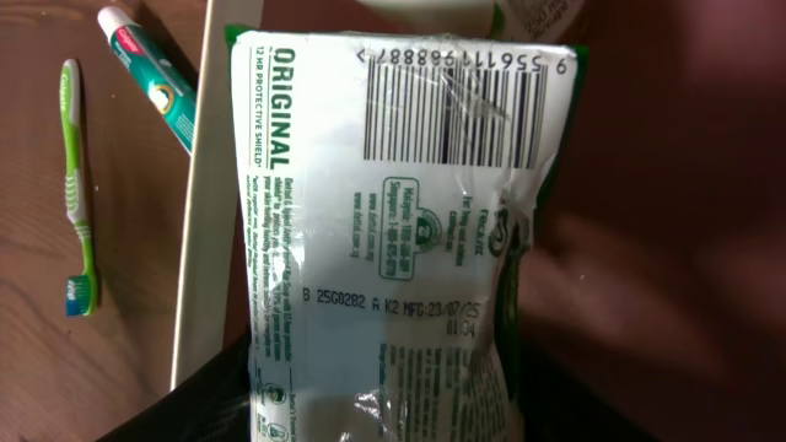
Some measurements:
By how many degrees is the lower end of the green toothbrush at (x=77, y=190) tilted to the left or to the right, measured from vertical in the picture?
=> 6° right
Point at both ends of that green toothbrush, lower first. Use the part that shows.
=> (x=90, y=313) and (x=63, y=58)
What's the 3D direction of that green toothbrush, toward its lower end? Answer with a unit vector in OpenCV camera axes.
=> [0.07, 1.00, 0.05]
